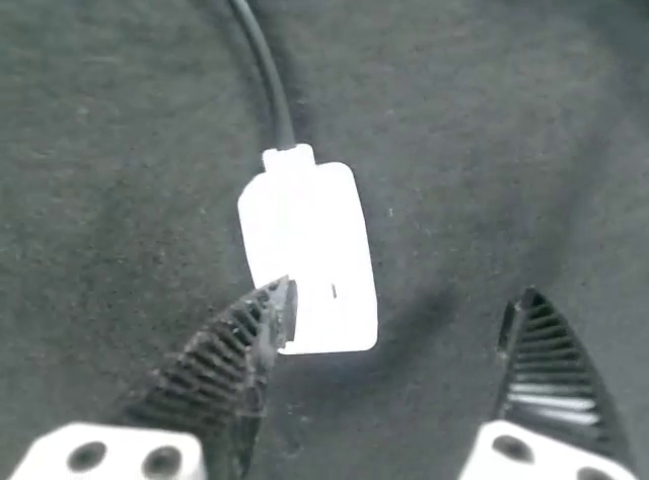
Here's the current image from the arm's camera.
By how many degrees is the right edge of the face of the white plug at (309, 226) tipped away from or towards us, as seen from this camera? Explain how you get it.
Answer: Normal (right, down, forward): x=0.10, y=0.42, z=-0.90
Result: 4 degrees away
